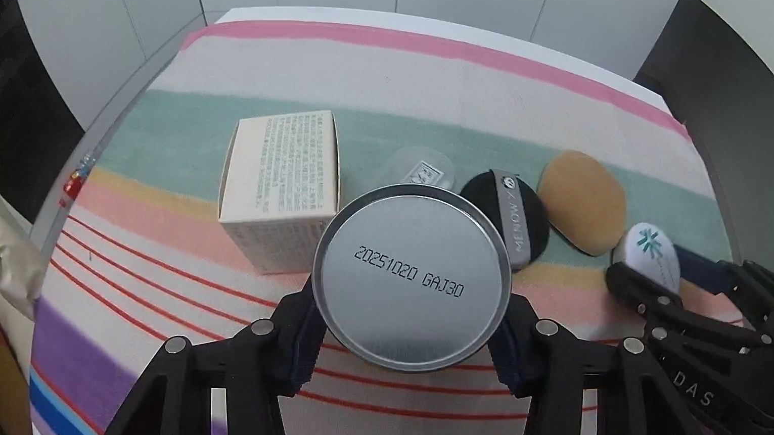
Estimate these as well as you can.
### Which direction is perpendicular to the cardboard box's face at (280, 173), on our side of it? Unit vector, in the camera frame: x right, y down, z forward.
[0.06, -0.45, -0.89]

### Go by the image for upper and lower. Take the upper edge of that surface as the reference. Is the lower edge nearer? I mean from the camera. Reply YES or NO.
YES

